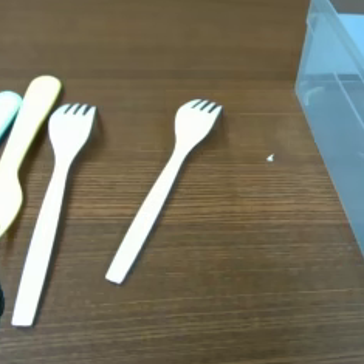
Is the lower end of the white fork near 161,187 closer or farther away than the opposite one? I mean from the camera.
Closer.
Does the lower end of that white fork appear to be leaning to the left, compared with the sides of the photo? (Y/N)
Y
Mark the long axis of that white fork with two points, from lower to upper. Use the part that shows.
112,282 and 207,99
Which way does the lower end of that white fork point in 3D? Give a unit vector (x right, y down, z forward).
[-0.35, 0.73, -0.59]
